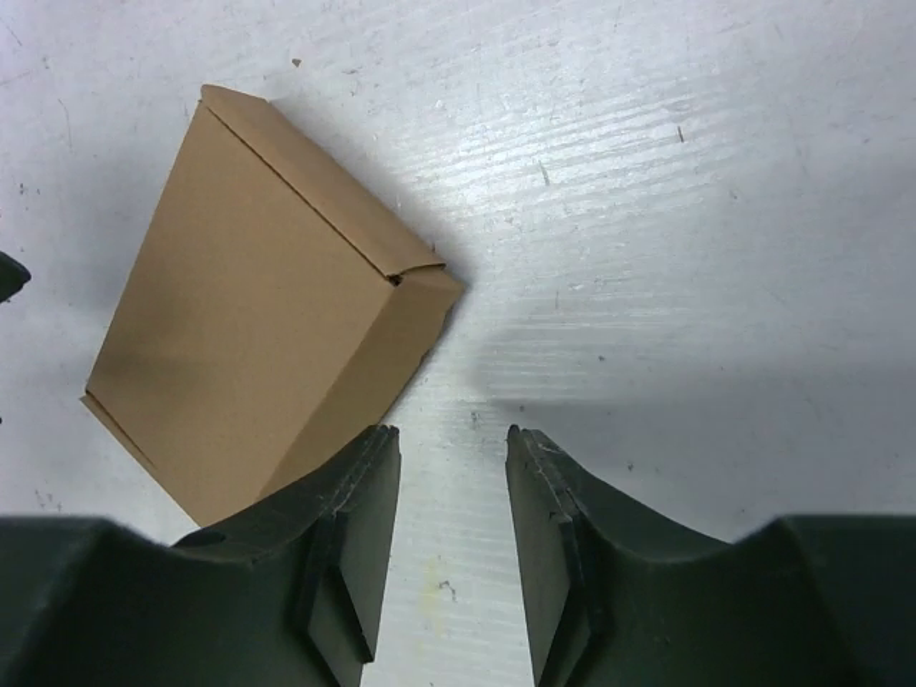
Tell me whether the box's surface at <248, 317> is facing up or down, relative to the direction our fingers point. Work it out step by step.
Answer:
Normal (right, down, forward): (-0.43, 0.21, -0.88)
Fingers: (0.00, -0.76, 0.64)
Result: up
